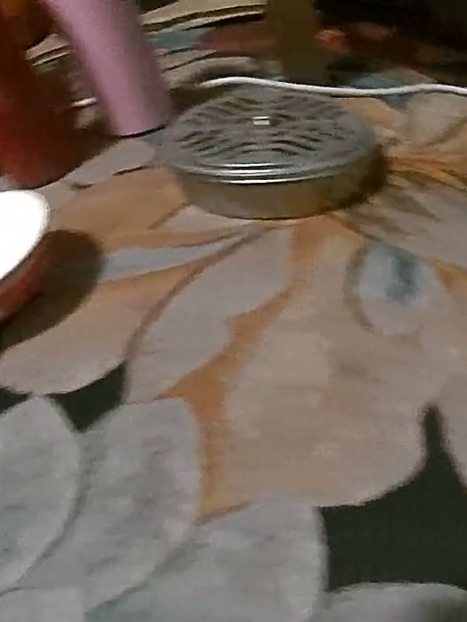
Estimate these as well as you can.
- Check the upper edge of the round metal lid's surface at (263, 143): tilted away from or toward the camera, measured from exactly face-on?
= away
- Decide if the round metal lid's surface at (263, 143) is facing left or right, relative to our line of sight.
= left
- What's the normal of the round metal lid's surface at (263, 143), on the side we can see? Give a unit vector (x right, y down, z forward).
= (-0.15, -0.72, -0.68)
